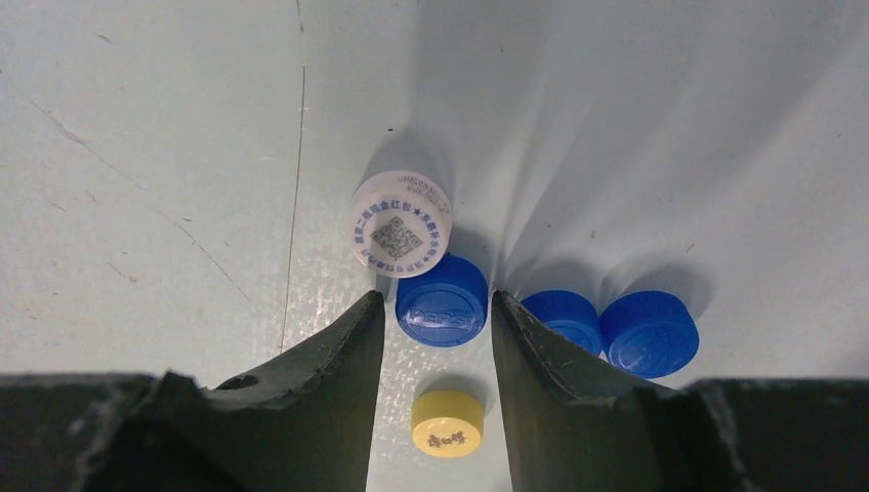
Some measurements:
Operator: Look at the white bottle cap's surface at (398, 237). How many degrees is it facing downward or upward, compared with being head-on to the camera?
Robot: 33° down
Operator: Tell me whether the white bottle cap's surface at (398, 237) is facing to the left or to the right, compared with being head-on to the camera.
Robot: left
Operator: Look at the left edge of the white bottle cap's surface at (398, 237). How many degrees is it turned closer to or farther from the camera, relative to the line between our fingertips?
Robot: 3° farther
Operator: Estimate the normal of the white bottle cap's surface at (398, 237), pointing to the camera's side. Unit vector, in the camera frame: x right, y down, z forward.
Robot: (-0.07, 0.55, -0.83)
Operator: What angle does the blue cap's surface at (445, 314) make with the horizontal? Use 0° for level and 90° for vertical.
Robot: 6°
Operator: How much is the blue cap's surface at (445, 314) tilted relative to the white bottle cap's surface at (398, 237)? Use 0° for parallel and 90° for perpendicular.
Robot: 6°
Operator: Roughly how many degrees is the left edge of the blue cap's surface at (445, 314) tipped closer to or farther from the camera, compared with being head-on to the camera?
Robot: 1° farther
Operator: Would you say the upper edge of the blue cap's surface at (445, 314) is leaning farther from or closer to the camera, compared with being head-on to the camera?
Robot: closer
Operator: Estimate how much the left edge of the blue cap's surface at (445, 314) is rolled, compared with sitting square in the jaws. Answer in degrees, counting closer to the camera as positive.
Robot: -1
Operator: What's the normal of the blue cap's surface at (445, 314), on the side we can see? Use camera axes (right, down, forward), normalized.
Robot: (-0.03, 0.46, -0.89)
